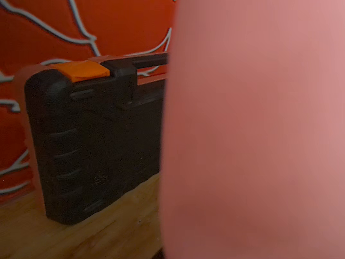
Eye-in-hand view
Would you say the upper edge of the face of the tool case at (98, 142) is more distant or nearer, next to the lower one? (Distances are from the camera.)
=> Nearer.
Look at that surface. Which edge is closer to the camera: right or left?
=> Left.
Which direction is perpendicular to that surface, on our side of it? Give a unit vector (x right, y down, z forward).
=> x=0.67, y=0.42, z=-0.62
